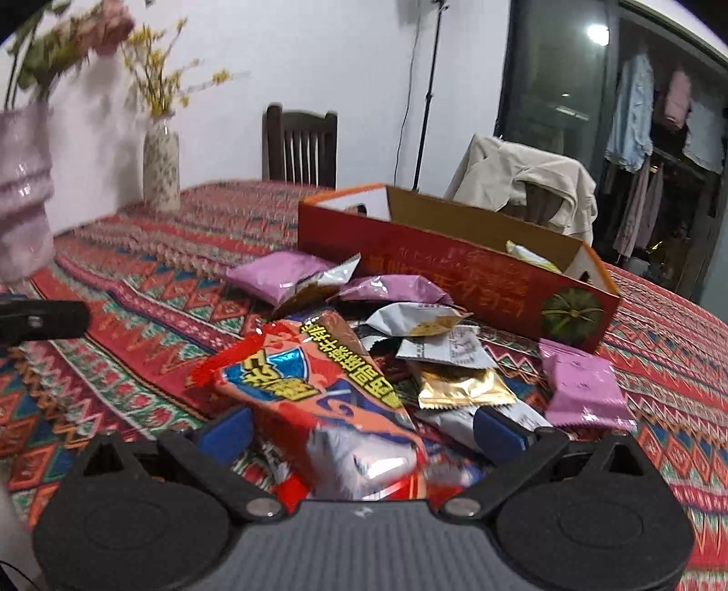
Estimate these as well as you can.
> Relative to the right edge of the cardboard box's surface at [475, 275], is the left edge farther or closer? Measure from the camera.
farther
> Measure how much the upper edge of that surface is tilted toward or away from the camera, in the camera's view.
21 deg toward
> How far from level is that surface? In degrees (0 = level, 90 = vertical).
88 deg
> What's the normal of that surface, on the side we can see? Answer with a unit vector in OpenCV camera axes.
x=-0.45, y=0.41, z=-0.80
